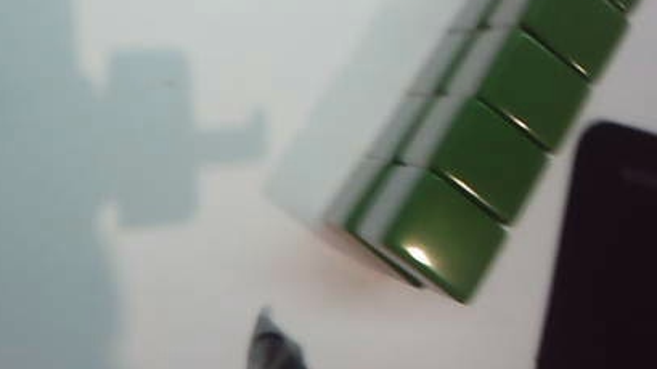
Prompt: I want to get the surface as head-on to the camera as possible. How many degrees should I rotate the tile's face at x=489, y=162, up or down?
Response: Turn it up by 7 degrees

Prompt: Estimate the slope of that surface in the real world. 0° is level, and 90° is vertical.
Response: 0 degrees

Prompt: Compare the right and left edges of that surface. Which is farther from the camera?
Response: Right

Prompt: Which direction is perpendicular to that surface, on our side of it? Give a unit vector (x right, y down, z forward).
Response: (0.49, 0.13, -0.86)

